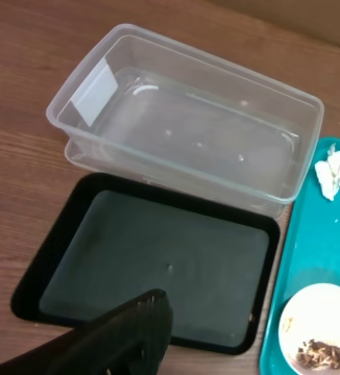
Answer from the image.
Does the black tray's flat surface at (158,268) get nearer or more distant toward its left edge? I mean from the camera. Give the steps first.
Normal (right, down, forward): [-0.11, -0.38, -0.92]
Result: more distant

